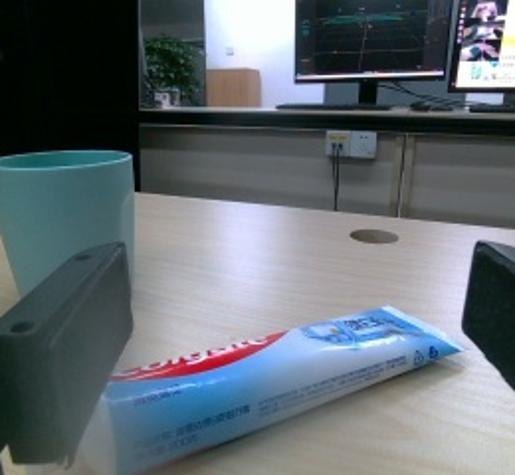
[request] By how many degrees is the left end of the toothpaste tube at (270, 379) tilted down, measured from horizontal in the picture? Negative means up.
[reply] 18
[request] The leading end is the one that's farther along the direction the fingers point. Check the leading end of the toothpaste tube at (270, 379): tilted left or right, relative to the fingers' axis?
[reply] right
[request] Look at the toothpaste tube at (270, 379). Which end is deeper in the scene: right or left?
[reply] the right end
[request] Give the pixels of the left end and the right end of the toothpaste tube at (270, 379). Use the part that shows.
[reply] (79, 439) and (449, 322)
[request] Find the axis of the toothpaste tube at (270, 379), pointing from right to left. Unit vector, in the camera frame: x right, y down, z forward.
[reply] x=-0.85, y=0.09, z=-0.53
